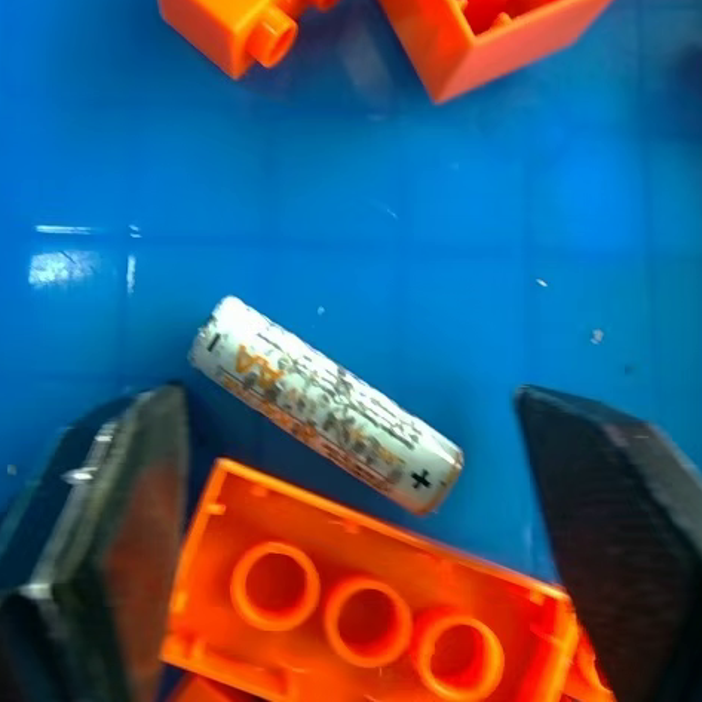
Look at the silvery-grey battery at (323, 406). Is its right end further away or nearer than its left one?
further away
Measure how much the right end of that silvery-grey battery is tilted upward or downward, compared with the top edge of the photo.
35 degrees downward
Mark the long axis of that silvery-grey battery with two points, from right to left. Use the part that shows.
(447, 492) and (205, 324)
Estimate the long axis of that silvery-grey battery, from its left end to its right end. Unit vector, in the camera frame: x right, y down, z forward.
(0.81, 0.57, 0.13)
